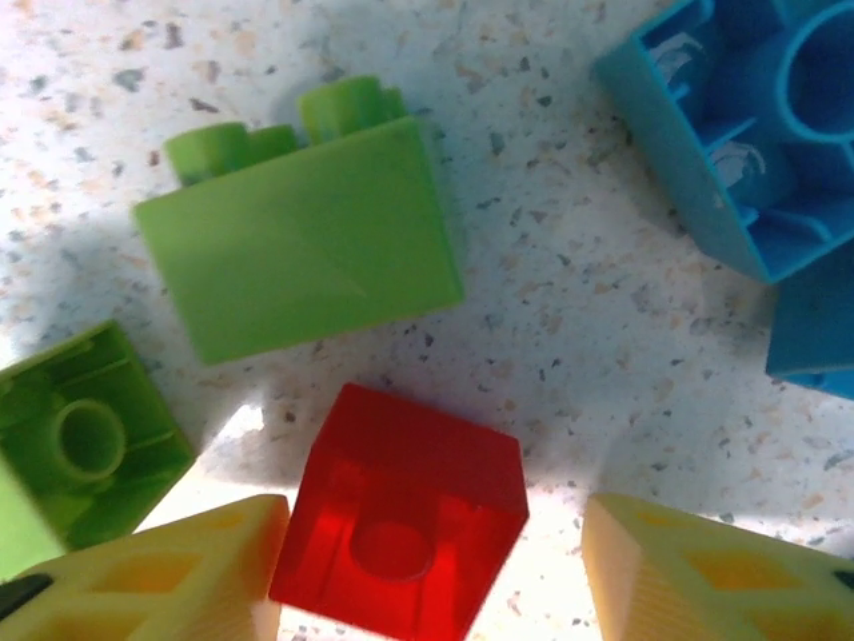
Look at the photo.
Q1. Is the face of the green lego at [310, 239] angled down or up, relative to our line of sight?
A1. down

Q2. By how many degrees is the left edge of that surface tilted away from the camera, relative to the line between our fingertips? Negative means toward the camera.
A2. 5

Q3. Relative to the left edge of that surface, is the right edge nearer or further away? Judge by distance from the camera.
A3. nearer

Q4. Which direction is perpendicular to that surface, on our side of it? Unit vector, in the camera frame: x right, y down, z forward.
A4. x=-0.09, y=0.35, z=-0.93

